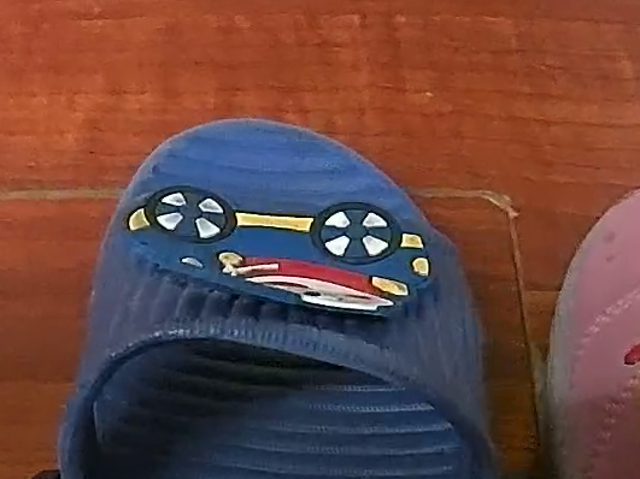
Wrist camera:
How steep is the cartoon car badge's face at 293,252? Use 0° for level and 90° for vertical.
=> 22°.
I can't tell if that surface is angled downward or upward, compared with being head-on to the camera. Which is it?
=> Up.
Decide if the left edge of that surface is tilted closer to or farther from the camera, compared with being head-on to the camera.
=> Closer.
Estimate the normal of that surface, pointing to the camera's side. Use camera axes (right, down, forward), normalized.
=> x=0.11, y=-0.83, z=-0.55
